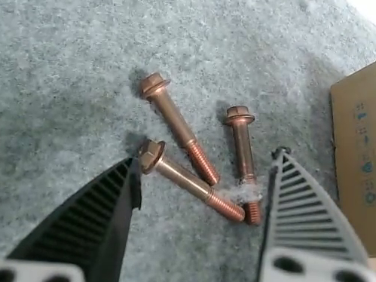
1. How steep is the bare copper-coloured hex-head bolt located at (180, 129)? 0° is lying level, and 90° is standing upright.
5°
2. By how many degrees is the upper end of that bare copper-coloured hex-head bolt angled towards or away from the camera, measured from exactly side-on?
towards by 1°
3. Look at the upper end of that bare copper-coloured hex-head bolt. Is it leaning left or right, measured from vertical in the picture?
left
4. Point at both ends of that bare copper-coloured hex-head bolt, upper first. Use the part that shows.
(147, 76) and (215, 183)
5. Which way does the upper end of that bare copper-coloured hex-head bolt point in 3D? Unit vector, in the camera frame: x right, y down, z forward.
[-0.54, -0.84, -0.06]
